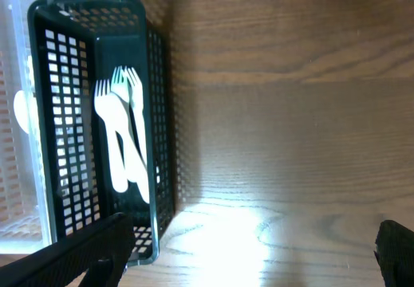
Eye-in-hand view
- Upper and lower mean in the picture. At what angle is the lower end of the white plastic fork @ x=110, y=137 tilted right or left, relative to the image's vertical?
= 13 degrees right
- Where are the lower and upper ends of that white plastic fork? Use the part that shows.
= x=123, y=192 and x=97, y=81
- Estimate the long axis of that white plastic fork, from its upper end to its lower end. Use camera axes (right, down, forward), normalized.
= [0.17, 0.97, 0.16]
